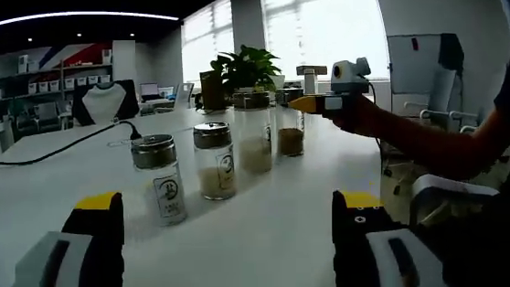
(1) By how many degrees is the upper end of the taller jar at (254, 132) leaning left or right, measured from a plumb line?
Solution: 2° left
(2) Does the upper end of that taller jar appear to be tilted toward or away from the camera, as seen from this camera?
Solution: toward
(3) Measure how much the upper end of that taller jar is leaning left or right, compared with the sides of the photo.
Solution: 4° left
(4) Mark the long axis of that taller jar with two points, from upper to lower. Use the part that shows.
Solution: (250, 91) and (256, 173)
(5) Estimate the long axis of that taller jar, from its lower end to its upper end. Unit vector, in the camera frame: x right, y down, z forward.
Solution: (-0.07, -0.96, -0.27)
